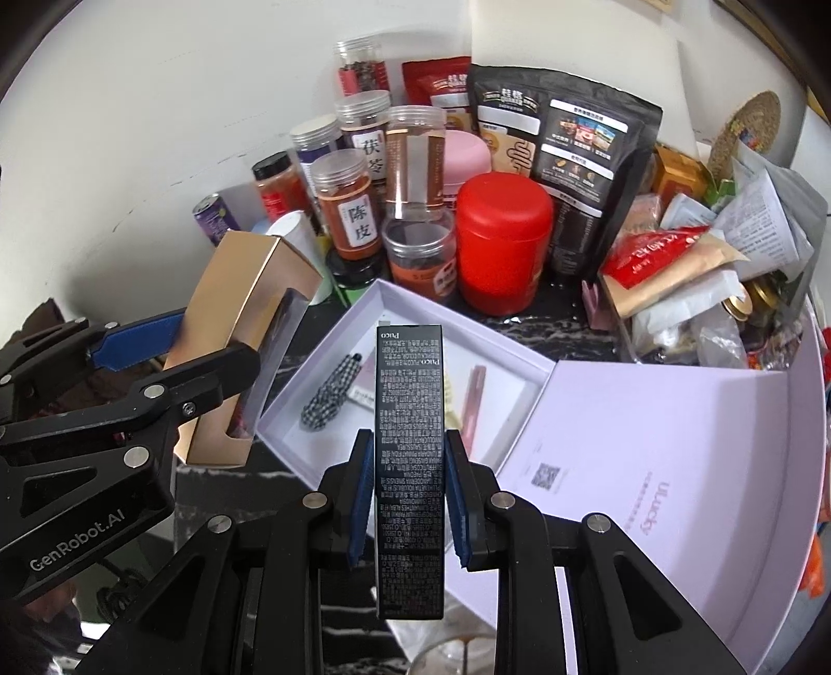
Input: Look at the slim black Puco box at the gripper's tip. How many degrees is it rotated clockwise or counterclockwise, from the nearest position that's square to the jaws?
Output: 1 degree counterclockwise.
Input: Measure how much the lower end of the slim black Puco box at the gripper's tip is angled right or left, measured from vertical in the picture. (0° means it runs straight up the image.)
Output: 1 degree right.
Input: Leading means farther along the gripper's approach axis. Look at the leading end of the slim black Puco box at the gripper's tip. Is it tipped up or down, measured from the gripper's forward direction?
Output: Up.
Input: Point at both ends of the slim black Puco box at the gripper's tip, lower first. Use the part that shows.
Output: (408, 620) and (405, 325)
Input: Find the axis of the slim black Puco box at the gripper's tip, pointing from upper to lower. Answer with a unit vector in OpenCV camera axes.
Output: x=0.02, y=0.93, z=-0.37
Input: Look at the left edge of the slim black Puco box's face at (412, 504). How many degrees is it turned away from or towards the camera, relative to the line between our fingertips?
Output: 2 degrees away.
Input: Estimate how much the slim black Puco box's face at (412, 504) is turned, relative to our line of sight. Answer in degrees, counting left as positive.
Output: 1
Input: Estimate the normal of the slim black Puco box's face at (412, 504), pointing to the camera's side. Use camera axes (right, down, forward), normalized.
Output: x=-0.02, y=-0.38, z=-0.92
